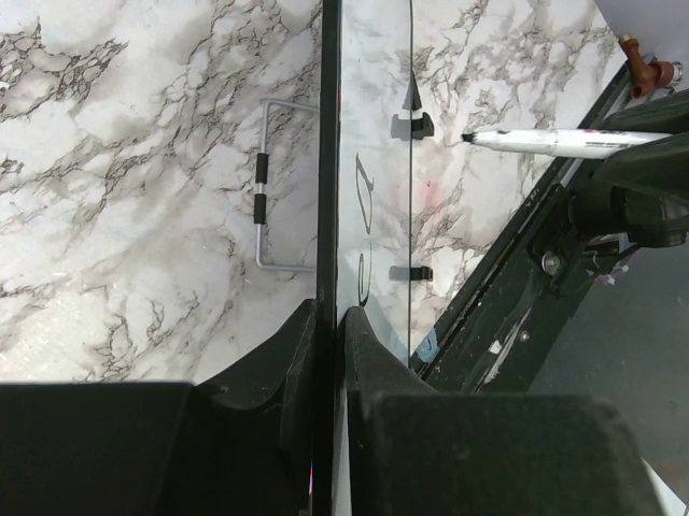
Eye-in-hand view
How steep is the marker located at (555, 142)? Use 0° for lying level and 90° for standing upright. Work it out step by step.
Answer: Ends: left (461, 140); right (668, 143)
Axis, right to left (right, down, forward): x=-0.99, y=-0.03, z=0.10
Up: x=0.42, y=-0.06, z=-0.91
Result: 30°.
